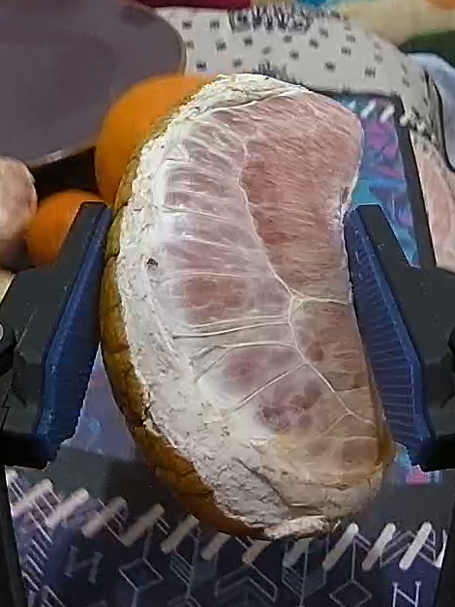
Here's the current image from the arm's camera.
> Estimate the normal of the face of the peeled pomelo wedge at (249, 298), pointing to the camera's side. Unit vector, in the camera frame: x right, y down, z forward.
x=0.32, y=-0.46, z=-0.83
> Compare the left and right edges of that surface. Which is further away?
the right edge
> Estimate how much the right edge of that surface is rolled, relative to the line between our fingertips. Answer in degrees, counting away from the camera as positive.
18
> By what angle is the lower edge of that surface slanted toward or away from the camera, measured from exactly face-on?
toward the camera by 30°
